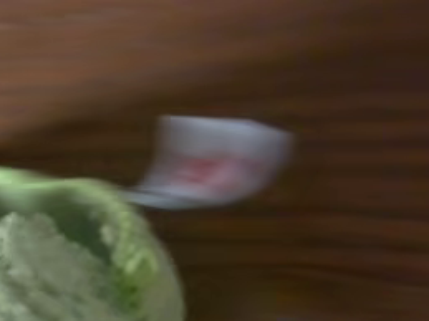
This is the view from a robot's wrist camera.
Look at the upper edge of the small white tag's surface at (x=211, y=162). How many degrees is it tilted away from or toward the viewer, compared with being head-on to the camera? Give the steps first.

Normal (right, down, forward): x=-0.12, y=-0.12, z=-0.99
Result: Away by 6°.

